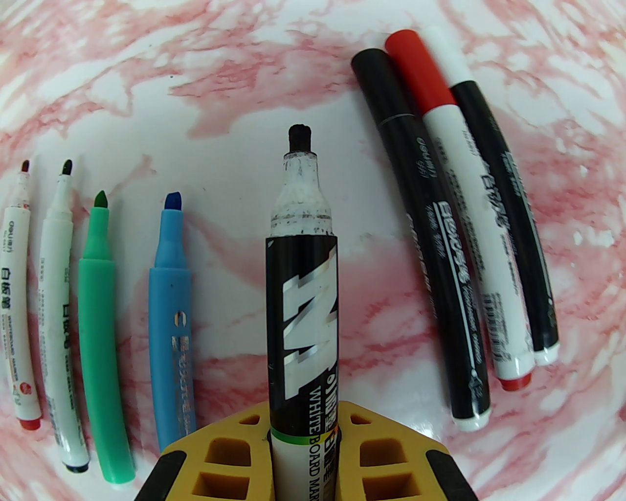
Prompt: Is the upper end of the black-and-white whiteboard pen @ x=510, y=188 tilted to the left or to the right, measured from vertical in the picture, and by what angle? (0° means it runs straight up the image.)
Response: To the left by 19 deg.

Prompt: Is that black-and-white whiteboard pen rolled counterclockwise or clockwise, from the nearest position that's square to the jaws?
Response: Counterclockwise.

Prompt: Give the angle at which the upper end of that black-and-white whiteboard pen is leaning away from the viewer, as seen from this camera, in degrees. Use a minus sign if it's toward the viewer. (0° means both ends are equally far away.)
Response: 7

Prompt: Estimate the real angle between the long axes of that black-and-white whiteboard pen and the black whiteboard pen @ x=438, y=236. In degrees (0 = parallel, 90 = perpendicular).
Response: 1 deg.

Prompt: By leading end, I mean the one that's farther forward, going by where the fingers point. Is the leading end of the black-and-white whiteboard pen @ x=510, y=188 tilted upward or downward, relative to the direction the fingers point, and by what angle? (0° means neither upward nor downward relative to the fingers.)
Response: Upward by 56 deg.

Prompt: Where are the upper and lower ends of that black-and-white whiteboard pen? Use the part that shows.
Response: x=429, y=26 and x=546, y=364

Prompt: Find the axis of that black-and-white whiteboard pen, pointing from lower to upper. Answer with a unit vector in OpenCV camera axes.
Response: (-0.27, -0.96, 0.10)

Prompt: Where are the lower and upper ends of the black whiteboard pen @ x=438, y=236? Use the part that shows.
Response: x=472, y=430 and x=367, y=49

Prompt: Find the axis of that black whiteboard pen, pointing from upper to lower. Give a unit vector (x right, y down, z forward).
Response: (0.25, 0.96, -0.10)

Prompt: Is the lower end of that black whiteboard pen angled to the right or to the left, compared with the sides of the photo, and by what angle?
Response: To the right by 15 deg.

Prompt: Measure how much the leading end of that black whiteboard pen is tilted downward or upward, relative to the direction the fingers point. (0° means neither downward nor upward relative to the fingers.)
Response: Upward by 56 deg.

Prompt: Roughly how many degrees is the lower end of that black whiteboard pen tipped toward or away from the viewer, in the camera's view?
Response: Toward the viewer by 3 deg.

